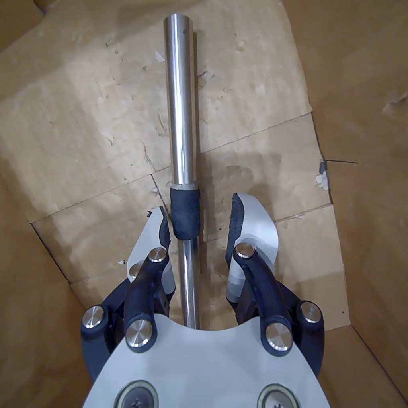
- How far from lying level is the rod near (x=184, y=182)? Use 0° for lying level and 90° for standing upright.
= 4 degrees
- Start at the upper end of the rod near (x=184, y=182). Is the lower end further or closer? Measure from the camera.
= further
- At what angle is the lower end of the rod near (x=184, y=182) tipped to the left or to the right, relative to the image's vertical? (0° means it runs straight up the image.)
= 2 degrees to the right
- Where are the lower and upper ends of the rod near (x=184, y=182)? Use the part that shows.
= (x=189, y=329) and (x=178, y=13)
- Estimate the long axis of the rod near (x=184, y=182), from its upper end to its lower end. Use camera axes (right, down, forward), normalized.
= [0.01, 0.97, 0.23]
